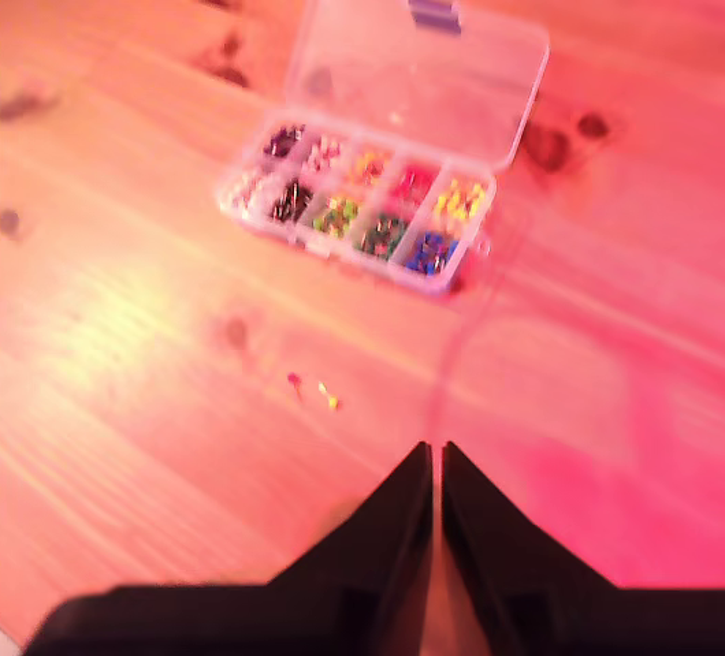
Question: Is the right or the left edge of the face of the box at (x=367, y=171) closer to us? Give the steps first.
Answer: Normal (right, down, forward): [-0.19, -0.48, -0.86]
Result: right

